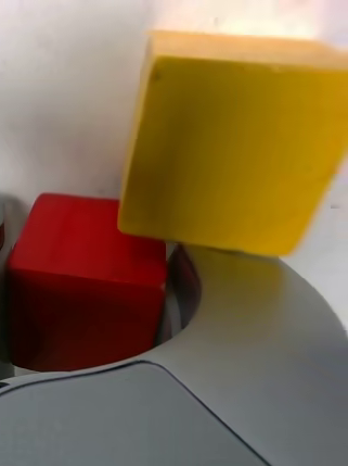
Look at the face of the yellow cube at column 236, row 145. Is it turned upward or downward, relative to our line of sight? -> Downward
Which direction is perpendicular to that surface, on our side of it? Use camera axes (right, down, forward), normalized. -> [0.06, 0.42, -0.91]
